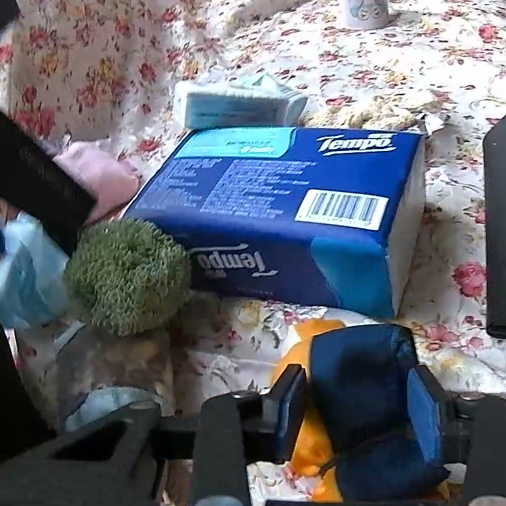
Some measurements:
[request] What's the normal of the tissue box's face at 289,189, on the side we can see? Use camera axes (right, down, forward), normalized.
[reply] [-0.29, -0.66, -0.69]
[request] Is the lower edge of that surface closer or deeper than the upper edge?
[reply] closer
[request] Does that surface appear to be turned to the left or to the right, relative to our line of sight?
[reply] to the left
